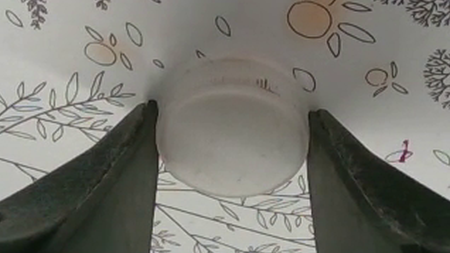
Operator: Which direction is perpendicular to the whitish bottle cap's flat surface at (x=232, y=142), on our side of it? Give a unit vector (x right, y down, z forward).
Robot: [-0.03, 0.62, -0.78]
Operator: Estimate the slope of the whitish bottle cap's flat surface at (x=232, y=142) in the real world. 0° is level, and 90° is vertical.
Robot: 5°
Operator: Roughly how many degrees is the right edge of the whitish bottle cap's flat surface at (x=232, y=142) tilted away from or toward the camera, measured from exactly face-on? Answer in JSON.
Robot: {"direction": "toward", "degrees": 1}
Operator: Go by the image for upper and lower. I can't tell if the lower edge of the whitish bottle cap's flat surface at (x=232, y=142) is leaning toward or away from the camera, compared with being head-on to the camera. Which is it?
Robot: away
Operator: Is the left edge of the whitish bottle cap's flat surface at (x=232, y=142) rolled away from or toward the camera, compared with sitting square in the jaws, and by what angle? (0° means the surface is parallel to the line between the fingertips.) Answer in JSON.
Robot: {"direction": "none", "degrees": 0}
